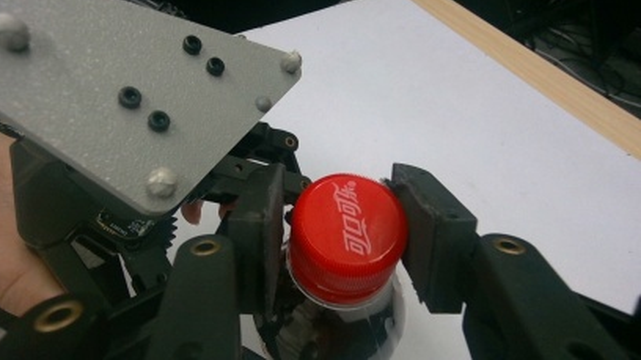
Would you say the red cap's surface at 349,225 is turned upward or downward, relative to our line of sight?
Up.
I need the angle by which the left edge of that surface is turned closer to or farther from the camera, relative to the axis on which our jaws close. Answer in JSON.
{"direction": "closer", "degrees": 6}
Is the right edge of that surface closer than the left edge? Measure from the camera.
No.
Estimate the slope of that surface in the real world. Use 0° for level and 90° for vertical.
6 deg.
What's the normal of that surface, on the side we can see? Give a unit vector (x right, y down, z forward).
x=0.14, y=-0.60, z=-0.79
